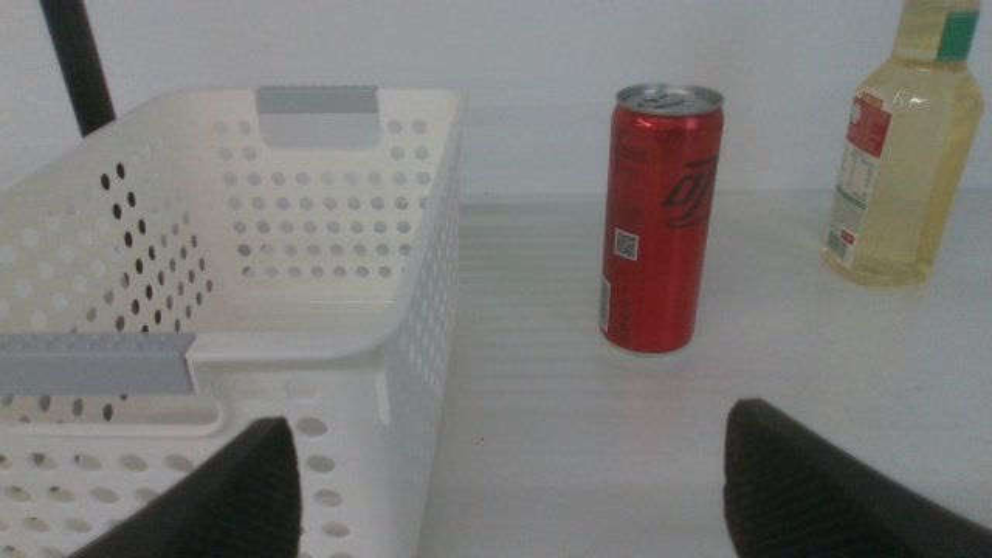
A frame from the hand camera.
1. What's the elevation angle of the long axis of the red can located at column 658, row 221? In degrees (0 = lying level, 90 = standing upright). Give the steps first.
Ends: upper column 667, row 84; lower column 649, row 353
Axis, lower to upper (right, down, forward): [-0.07, -0.82, -0.57]
Up: [-0.04, -0.87, -0.48]
Result: 84°
